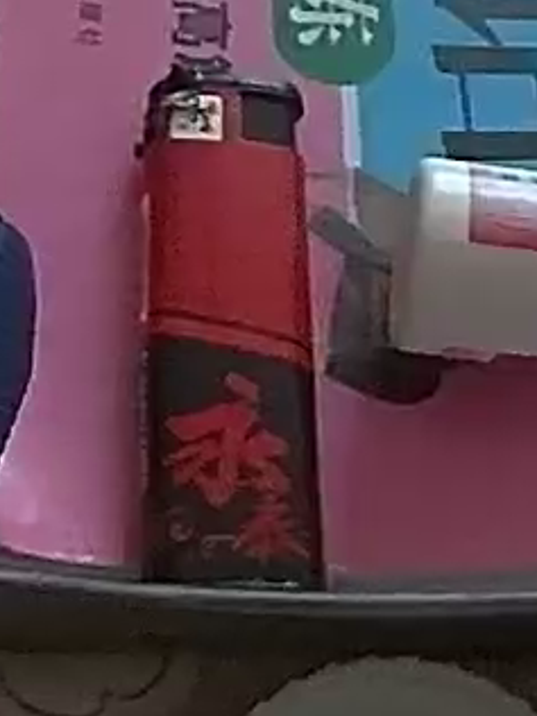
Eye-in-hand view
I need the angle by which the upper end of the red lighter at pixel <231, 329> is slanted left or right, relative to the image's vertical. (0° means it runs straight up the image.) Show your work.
Ends: upper <223, 63>; lower <243, 593>
Result: 2 degrees left
